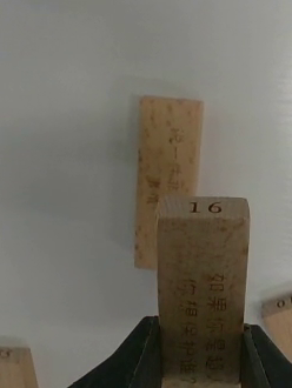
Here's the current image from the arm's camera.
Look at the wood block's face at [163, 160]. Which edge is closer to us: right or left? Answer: the right edge
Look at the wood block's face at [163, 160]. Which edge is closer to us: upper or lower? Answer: the upper edge
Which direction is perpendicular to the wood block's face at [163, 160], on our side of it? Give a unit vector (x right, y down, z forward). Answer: [-0.24, 0.22, -0.95]
